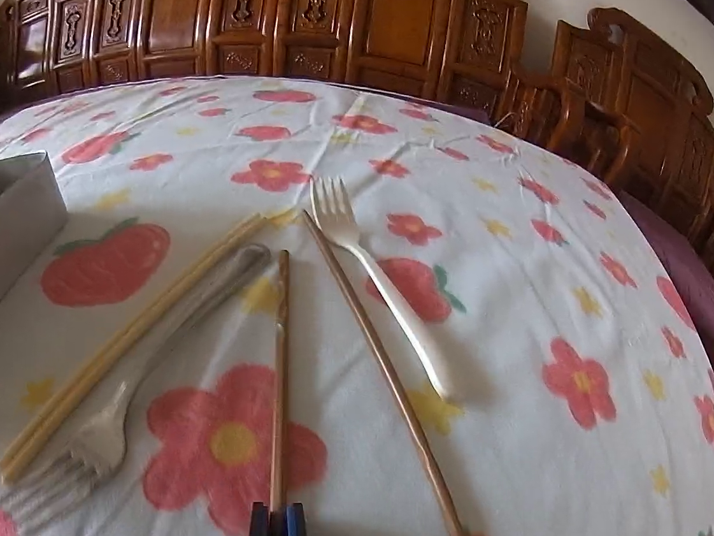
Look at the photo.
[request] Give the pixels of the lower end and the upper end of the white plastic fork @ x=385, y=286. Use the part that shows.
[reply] x=454, y=396 and x=306, y=183
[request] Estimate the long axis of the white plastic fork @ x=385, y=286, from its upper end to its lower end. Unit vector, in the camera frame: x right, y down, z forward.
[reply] x=0.41, y=0.60, z=-0.69
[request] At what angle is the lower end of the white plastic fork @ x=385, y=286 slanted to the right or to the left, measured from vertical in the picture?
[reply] Right by 35 deg.
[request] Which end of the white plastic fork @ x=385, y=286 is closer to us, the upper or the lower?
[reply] Lower.
